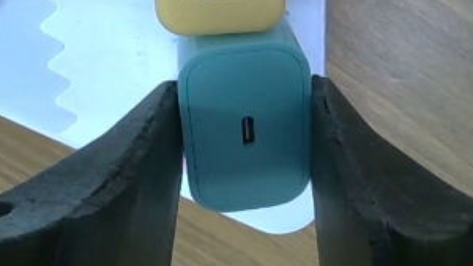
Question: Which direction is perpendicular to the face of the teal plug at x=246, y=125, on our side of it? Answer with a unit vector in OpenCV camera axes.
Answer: [0.07, 0.57, -0.82]

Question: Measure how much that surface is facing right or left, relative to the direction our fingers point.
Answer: Right by 8°.

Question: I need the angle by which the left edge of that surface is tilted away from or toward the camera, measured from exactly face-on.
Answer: Toward by 6°.

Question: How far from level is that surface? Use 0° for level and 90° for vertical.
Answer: 13°.

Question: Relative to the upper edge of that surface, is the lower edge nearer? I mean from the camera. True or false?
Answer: False.

